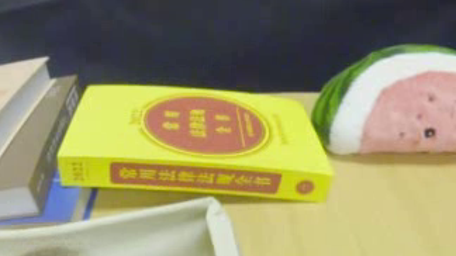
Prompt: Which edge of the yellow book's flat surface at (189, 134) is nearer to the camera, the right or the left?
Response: Left

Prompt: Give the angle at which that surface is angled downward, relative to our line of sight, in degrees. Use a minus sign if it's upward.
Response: -57

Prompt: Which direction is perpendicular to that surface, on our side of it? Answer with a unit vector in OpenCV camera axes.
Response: [0.18, -0.84, -0.51]

